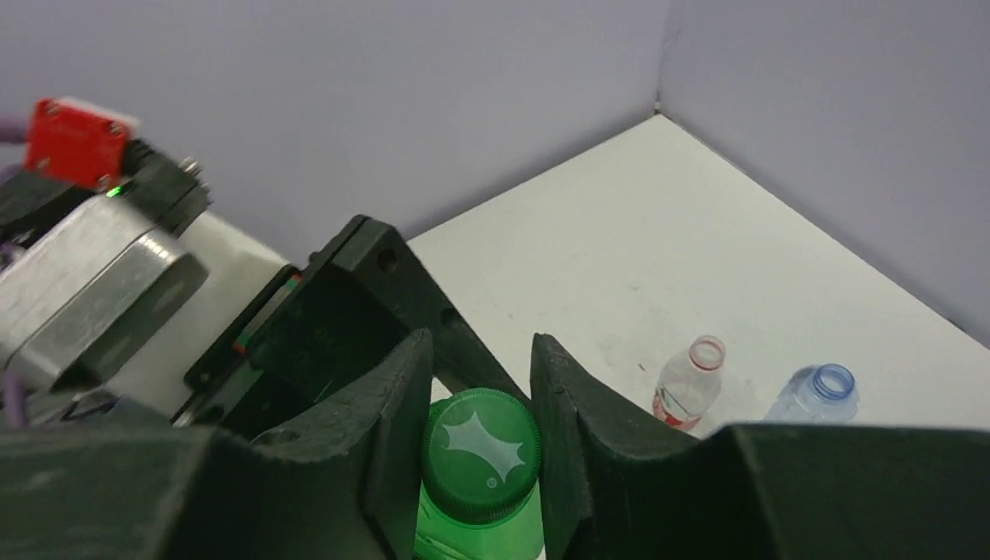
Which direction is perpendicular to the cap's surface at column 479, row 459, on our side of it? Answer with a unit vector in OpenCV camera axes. [-0.01, -0.36, -0.93]
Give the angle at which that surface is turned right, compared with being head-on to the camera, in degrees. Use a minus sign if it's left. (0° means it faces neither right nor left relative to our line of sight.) -2
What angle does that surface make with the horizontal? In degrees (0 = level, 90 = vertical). 17 deg.
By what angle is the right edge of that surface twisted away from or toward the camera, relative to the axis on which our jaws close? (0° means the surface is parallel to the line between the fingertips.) Toward by 1 deg.
